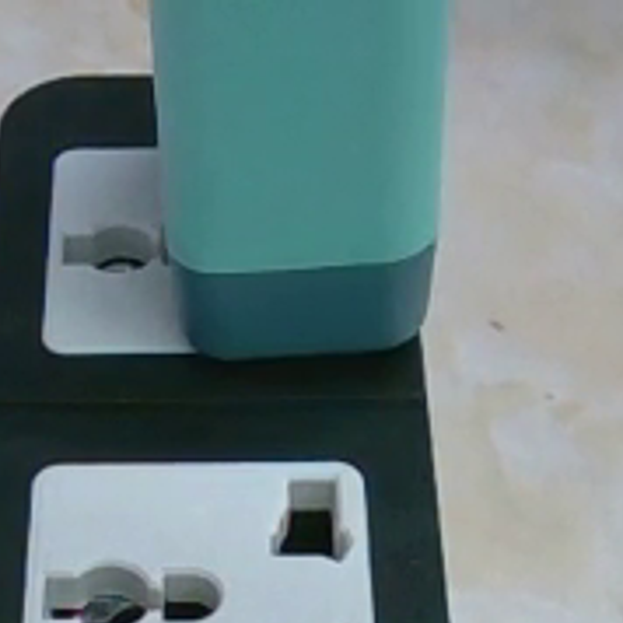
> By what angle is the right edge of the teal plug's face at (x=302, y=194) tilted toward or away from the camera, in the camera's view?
Away from the camera by 1 degree.
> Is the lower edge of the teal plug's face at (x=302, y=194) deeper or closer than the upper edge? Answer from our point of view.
Deeper.
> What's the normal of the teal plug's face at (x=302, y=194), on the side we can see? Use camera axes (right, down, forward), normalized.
[0.03, 0.54, -0.84]
